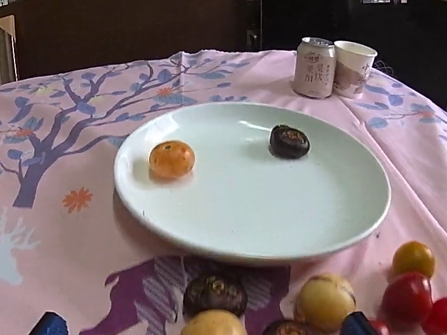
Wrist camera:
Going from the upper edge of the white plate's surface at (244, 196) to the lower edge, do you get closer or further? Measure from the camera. closer
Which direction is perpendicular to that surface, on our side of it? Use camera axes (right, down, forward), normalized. x=0.05, y=-0.83, z=-0.55
